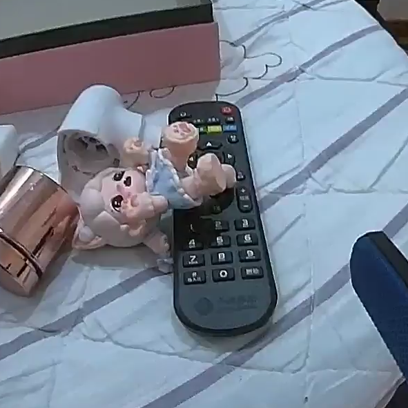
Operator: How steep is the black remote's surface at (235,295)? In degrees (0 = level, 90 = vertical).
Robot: 1 deg.
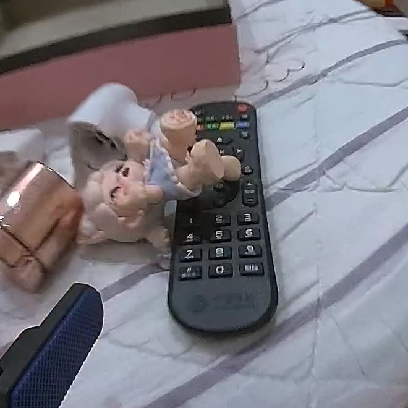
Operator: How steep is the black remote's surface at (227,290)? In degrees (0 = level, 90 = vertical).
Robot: 1 deg.
